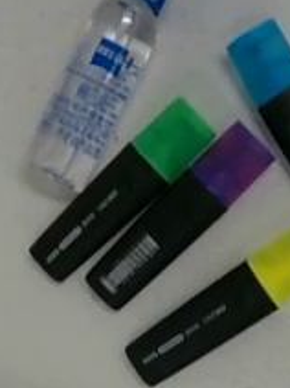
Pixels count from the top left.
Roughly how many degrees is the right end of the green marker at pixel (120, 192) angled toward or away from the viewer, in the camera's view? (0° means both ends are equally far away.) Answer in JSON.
{"direction": "toward", "degrees": 7}
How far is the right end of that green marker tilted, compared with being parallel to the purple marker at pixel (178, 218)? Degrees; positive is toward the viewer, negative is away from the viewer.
0
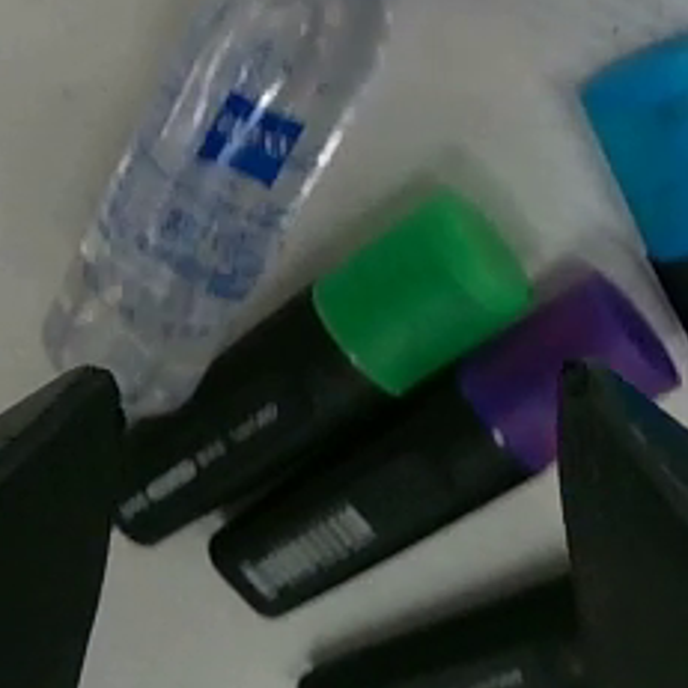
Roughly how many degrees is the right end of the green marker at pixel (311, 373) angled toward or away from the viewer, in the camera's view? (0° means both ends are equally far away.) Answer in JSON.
{"direction": "toward", "degrees": 32}
